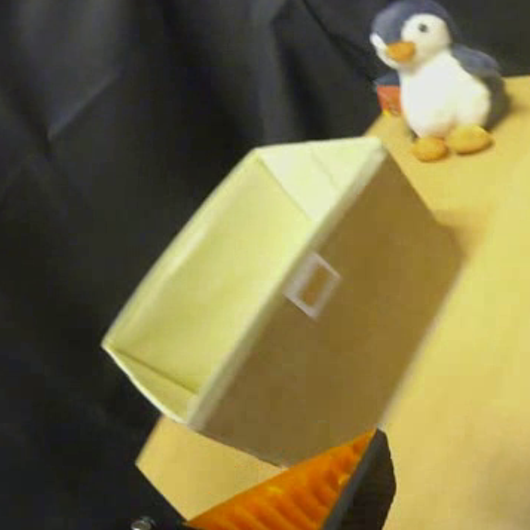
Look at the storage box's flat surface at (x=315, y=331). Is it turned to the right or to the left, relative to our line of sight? to the right
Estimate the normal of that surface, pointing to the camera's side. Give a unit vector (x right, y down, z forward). x=0.58, y=0.15, z=-0.80
